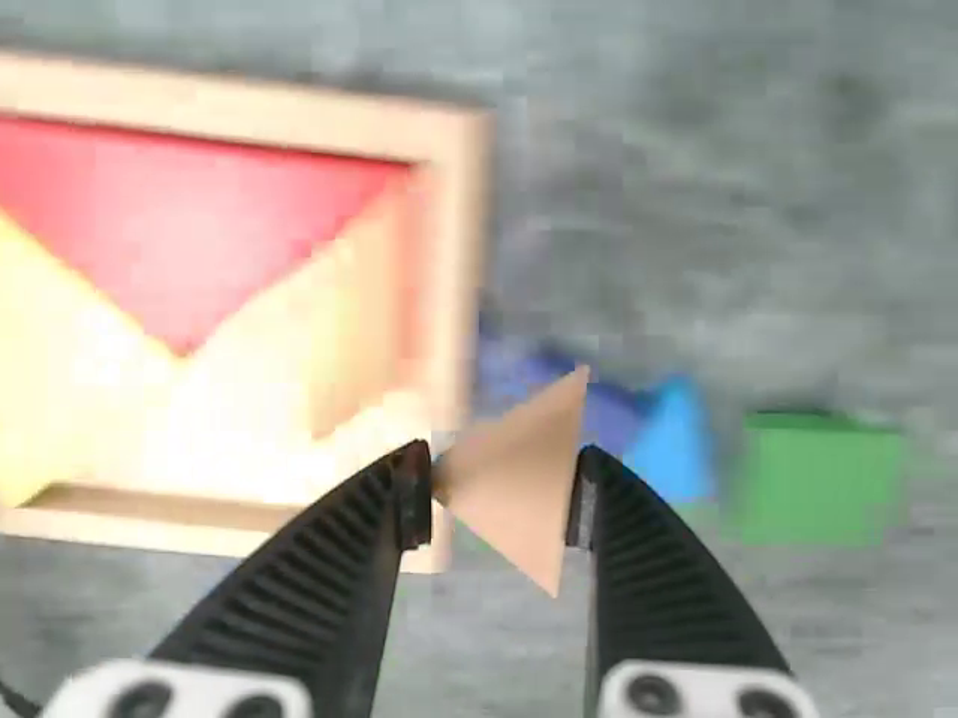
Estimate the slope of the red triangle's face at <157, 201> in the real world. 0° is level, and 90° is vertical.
1°.
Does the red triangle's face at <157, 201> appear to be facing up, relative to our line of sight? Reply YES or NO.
NO
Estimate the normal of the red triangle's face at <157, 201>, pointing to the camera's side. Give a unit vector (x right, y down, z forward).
[0.00, 0.50, -0.87]
